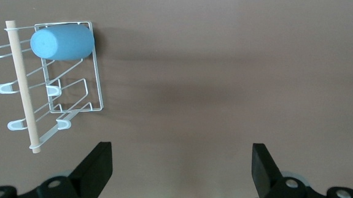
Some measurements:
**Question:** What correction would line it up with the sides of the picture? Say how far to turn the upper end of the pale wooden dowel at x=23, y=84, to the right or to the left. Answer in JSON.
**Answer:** {"turn": "right", "degrees": 12}

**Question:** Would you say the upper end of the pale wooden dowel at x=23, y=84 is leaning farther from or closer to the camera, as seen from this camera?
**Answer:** closer

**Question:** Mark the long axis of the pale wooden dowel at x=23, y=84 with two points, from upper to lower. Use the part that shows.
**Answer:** x=9, y=20 and x=36, y=146

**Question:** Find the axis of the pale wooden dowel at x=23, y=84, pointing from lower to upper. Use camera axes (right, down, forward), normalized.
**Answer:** (-0.04, -0.91, -0.42)

